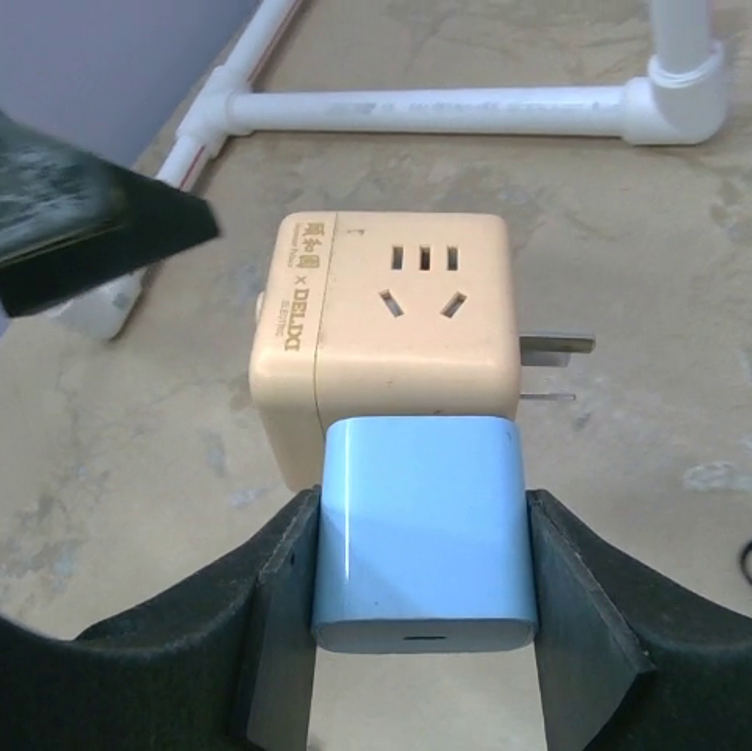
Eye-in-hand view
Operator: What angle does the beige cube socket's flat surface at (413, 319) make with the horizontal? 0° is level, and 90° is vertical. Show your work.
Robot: Normal (right, down, forward): [-0.06, -0.58, -0.81]
Up: [-0.47, -0.43, -0.77]
Result: 25 degrees.
